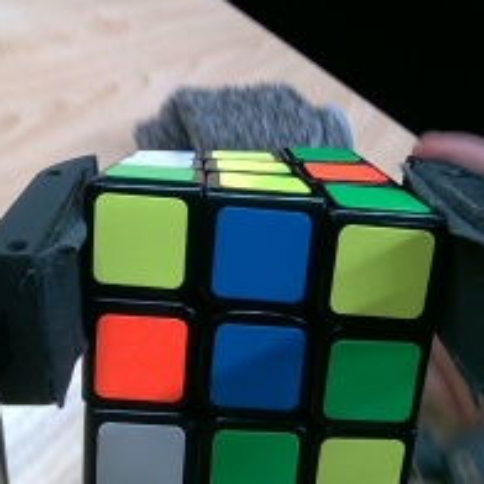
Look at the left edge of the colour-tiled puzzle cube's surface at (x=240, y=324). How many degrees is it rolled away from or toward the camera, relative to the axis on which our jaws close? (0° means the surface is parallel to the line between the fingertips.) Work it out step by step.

Normal (right, down, forward): x=0.02, y=0.26, z=-0.97
Line between the fingertips: x=1.00, y=0.00, z=0.08
Result: away by 3 degrees

